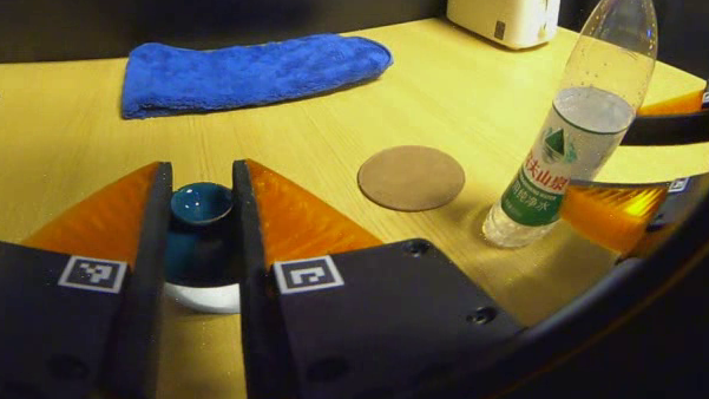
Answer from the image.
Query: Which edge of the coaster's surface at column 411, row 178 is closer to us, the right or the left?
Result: left
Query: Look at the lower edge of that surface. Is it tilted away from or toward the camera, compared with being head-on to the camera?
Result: toward
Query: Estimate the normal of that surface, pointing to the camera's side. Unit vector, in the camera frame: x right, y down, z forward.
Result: x=0.13, y=-0.68, z=-0.72
